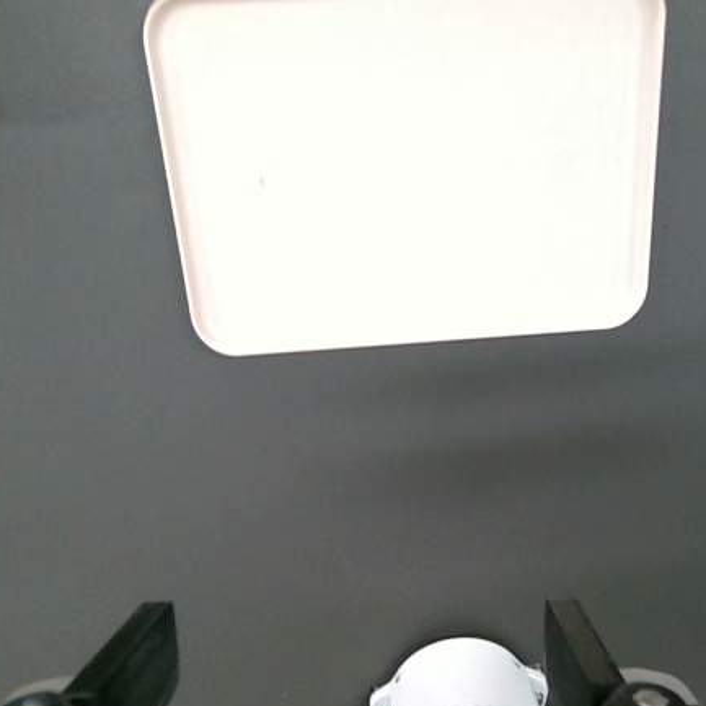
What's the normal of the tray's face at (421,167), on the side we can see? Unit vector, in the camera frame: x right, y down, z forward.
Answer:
[-0.03, 0.25, -0.97]
